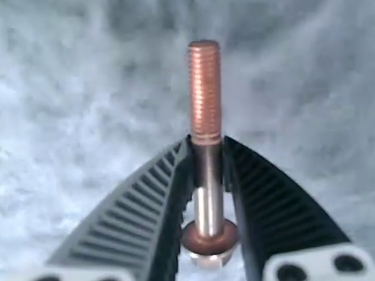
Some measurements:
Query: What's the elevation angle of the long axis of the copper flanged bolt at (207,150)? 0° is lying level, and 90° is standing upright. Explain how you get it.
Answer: Ends: upper (202,40); lower (213,268)
Axis, lower to upper (right, down, forward): [-0.06, -0.96, -0.27]
Up: [-0.11, 0.50, -0.86]
Result: 14 degrees
